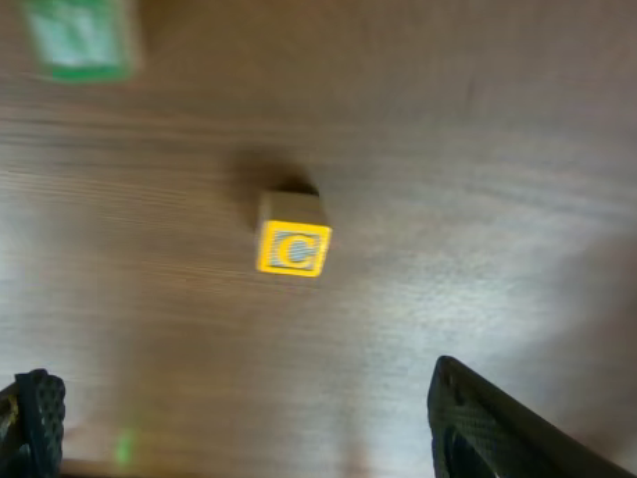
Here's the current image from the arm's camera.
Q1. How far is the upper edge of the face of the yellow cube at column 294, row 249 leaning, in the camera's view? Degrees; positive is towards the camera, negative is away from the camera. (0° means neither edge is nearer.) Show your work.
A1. Normal (right, down, forward): (0.13, 0.57, -0.81)
Result: 37

